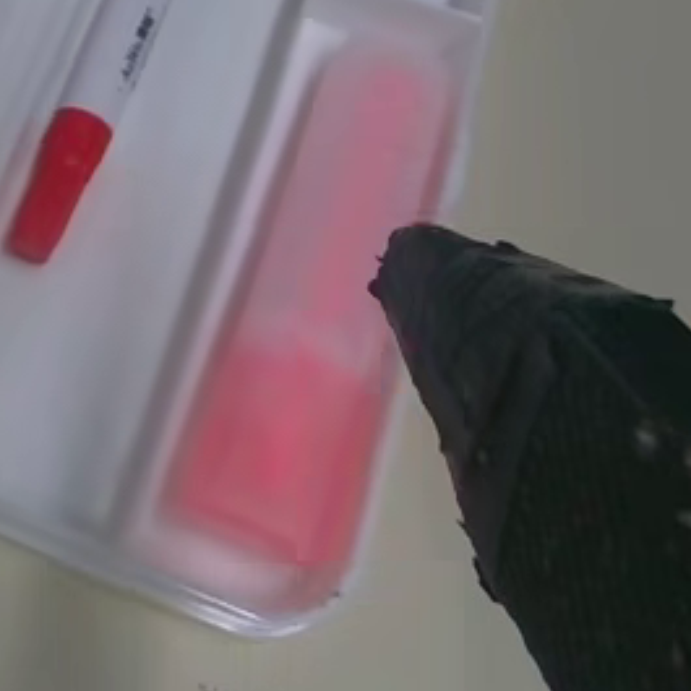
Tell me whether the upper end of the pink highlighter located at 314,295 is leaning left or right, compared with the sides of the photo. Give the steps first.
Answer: Ends: upper 388,44; lower 239,545
Result: Right
